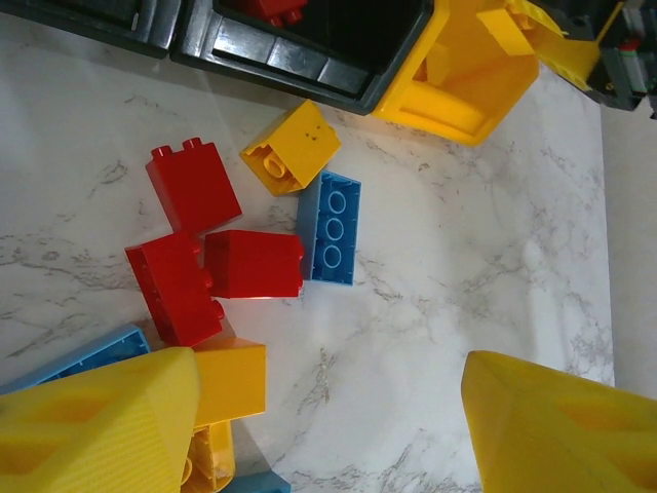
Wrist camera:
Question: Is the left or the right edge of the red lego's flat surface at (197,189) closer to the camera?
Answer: Left

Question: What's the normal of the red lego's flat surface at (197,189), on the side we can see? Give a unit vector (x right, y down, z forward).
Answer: x=0.61, y=-0.04, z=-0.79

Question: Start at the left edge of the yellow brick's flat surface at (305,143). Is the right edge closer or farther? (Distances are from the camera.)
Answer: Farther

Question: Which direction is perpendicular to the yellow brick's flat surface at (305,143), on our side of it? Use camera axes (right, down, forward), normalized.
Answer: x=0.61, y=-0.05, z=-0.79

